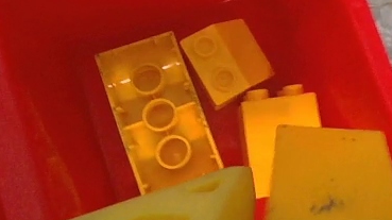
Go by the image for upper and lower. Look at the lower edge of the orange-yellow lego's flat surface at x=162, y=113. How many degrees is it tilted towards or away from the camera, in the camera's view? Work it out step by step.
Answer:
Normal (right, down, forward): x=0.01, y=-0.07, z=-1.00
Result: towards by 4°
